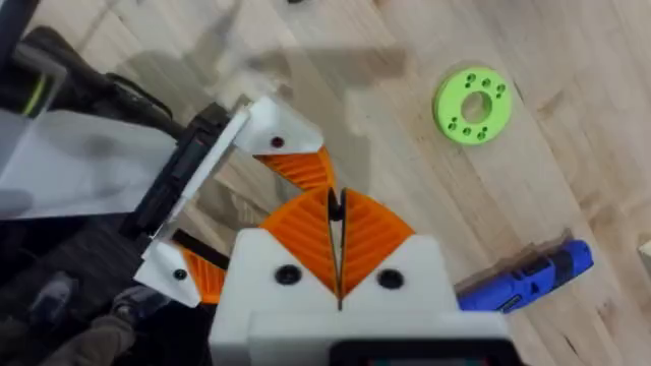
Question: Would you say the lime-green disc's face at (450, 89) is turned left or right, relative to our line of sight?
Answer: right

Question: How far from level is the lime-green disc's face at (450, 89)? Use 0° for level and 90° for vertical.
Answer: 0 deg

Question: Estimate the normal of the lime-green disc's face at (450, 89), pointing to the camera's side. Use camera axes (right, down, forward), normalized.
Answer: [0.07, 0.30, -0.95]

